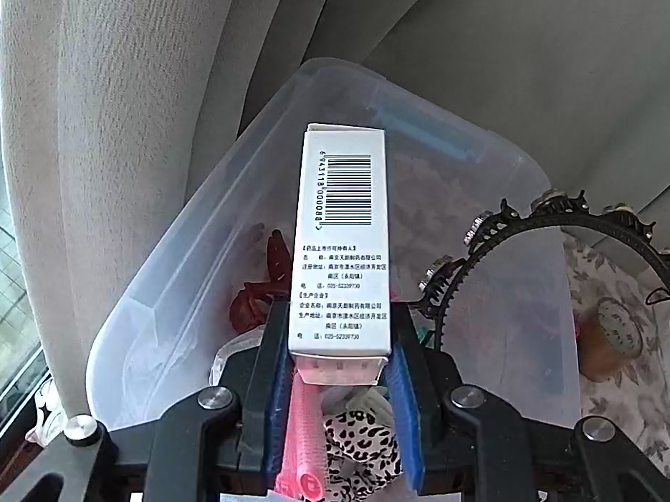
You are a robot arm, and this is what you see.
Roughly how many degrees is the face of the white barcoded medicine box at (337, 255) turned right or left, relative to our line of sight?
8° left
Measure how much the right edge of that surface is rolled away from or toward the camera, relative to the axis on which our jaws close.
9° toward
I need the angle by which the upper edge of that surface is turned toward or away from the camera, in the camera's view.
27° away
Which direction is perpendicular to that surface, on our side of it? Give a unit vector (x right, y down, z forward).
(-0.14, -0.45, -0.88)
